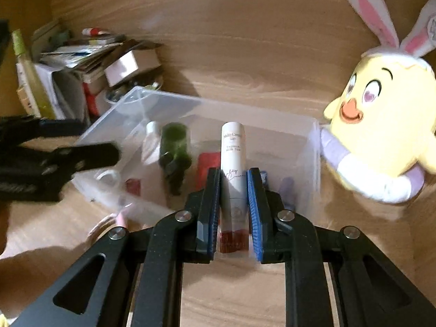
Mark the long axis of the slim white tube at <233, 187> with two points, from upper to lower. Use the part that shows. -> <231, 121> and <235, 253>
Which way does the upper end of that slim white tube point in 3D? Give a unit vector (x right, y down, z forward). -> [0.00, -0.90, 0.43]
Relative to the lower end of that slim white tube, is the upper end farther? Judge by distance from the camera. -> yes
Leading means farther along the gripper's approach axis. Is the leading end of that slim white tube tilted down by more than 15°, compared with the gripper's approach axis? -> no
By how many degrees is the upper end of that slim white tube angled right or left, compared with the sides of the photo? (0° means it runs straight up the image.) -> 2° left
